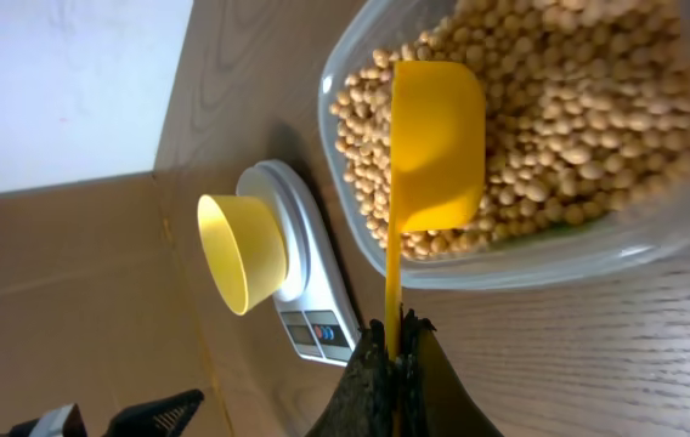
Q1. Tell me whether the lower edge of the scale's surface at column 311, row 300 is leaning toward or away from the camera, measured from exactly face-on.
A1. Away from the camera.

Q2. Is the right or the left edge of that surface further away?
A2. The left edge.

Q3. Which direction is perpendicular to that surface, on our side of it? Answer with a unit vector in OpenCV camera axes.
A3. [-0.77, 0.35, -0.53]

